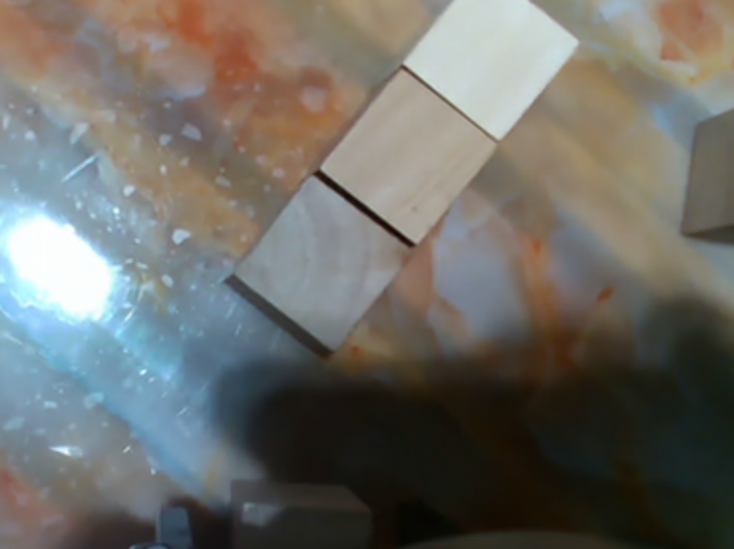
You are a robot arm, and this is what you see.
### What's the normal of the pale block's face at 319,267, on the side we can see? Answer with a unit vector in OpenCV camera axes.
[0.23, -0.06, -0.97]

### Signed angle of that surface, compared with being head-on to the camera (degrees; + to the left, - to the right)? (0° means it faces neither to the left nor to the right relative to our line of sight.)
-10

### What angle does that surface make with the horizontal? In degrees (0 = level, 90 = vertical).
1°

